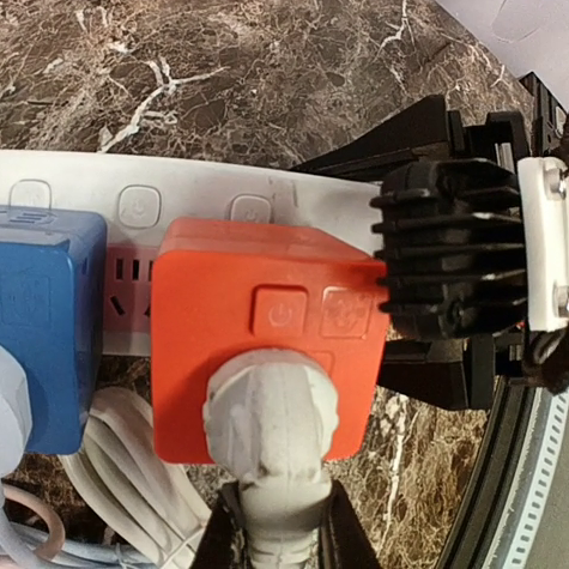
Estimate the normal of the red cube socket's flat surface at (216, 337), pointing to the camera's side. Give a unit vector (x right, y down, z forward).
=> (0.19, 0.27, -0.94)
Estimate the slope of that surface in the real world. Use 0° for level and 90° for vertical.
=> 32°
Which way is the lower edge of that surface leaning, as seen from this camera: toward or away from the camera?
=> away
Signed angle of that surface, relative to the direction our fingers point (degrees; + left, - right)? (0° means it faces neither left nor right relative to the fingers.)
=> -12
